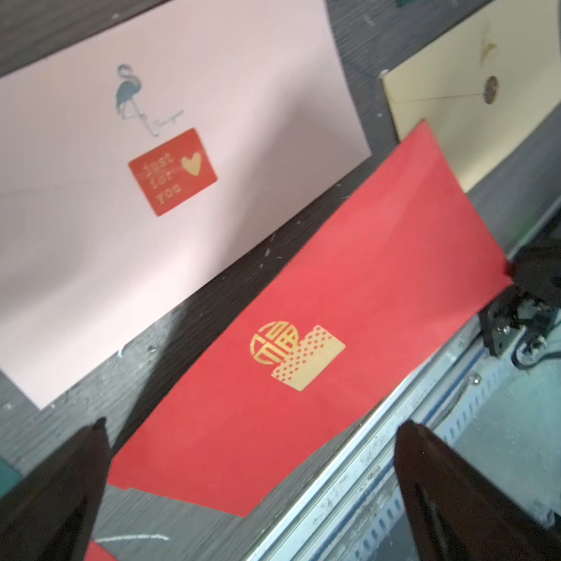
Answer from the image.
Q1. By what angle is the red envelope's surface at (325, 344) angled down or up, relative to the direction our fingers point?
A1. 0 degrees

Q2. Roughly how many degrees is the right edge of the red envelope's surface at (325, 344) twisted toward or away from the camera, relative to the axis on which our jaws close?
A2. 14 degrees away from the camera

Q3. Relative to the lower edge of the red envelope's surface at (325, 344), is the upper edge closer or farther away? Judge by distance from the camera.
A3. Closer

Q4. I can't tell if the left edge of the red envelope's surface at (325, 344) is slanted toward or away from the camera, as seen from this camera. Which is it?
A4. Toward the camera

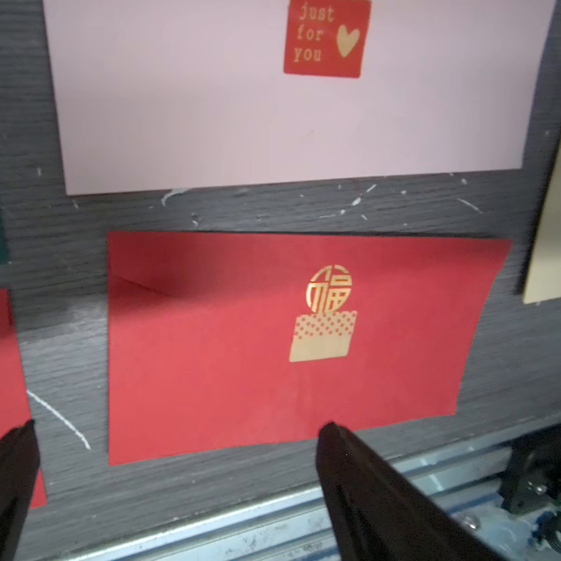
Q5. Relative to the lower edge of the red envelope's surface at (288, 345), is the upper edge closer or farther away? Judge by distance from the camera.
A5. Closer

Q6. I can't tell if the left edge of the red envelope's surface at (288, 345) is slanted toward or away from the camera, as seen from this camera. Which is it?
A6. Toward the camera

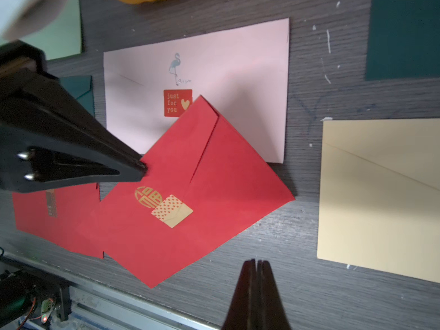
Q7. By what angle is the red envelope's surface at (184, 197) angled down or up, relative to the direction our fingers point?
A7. 0 degrees

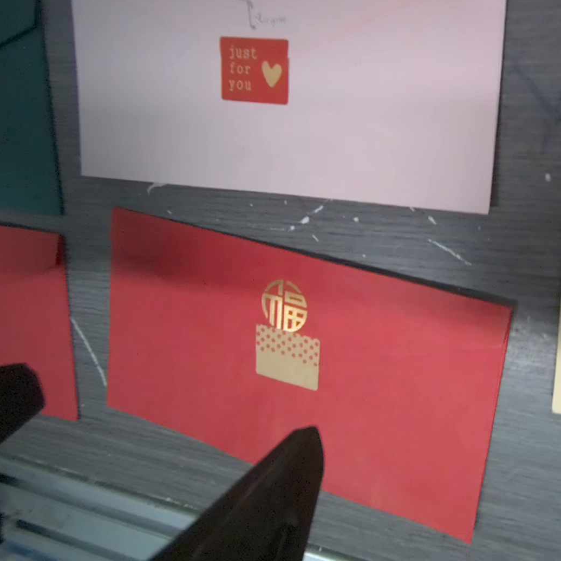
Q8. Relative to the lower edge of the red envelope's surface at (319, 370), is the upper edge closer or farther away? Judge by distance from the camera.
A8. Closer

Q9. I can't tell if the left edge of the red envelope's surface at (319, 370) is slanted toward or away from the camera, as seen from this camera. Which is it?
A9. Away from the camera

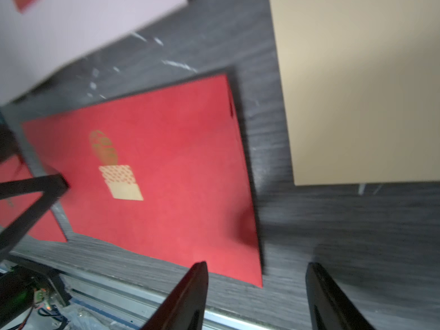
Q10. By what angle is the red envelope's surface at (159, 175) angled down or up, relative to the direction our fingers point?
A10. 4 degrees up

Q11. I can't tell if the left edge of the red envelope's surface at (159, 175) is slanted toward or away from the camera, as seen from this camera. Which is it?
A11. Away from the camera

